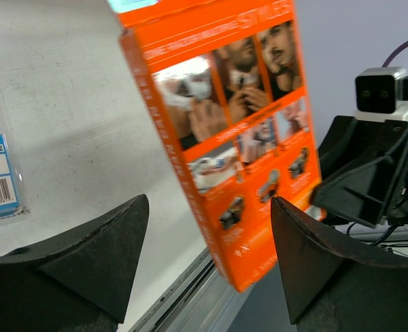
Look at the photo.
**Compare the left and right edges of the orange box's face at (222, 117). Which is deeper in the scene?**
right

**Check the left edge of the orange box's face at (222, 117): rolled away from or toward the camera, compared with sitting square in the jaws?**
toward

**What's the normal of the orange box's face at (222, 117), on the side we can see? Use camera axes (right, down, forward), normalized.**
x=0.50, y=0.22, z=-0.84

